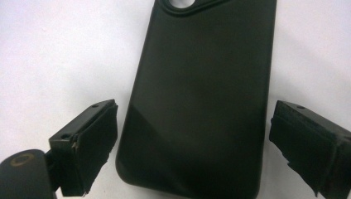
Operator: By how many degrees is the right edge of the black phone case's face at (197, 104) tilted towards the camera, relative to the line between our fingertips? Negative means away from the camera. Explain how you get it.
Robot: Normal (right, down, forward): [-0.10, -0.16, -0.98]
Line between the fingertips: [1.00, 0.01, 0.01]
Result: 6
